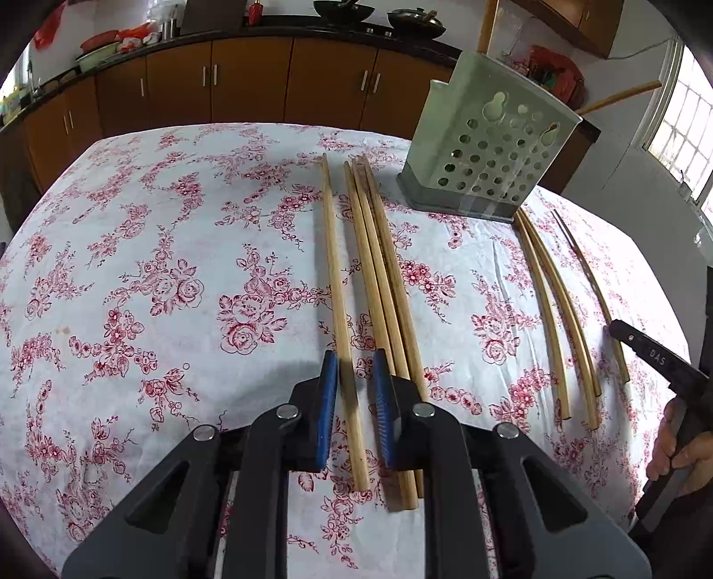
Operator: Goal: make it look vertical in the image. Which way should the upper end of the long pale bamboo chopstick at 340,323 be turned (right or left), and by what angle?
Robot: turn it right by 7°
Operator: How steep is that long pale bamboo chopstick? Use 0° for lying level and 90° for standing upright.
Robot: 0°
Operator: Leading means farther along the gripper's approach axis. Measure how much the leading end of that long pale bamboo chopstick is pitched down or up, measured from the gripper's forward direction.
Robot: up by 40°
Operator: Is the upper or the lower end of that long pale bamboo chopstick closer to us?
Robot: lower
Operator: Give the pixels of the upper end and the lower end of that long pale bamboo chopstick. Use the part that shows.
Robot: 323,153 and 363,491
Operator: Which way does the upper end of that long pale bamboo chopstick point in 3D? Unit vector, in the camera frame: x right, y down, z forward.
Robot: x=-0.13, y=-0.82, z=0.56
